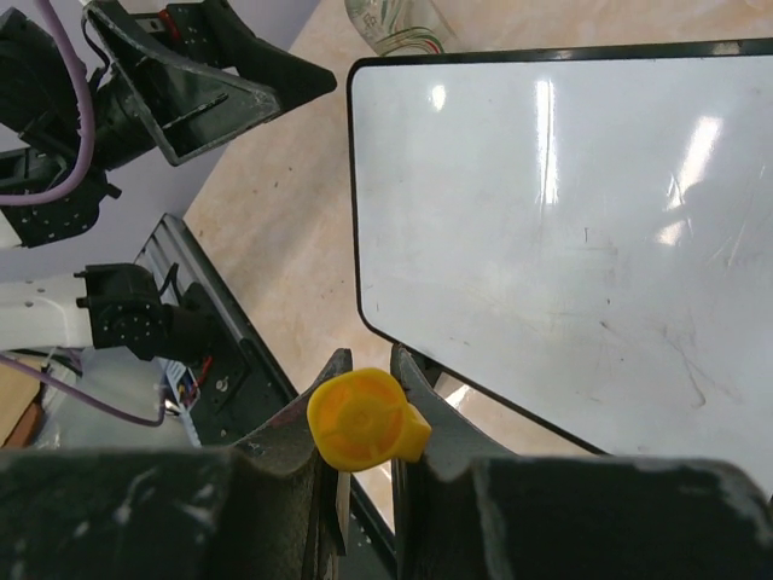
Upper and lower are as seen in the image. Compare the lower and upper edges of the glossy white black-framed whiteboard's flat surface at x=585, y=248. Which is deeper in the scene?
The lower edge
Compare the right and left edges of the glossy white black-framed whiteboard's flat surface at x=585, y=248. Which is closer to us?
The right edge
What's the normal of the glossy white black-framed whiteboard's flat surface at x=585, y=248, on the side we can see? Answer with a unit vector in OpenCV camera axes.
(-0.74, 0.30, -0.60)
